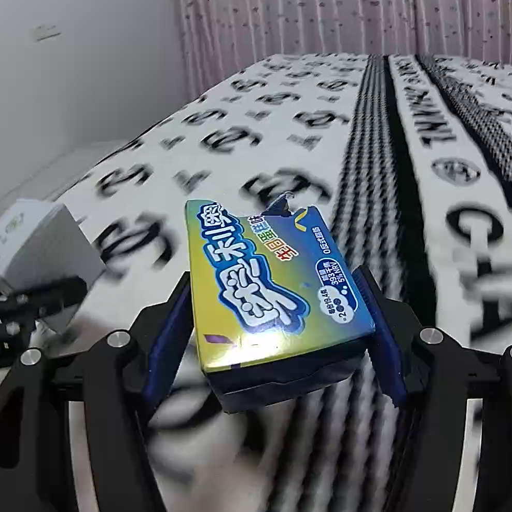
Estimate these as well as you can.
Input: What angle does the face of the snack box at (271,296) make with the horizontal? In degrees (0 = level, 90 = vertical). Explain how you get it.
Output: Normal (right, down, forward): (0.03, -0.66, -0.75)
Up: (-0.15, -0.73, -0.66)
Result: 12 degrees.
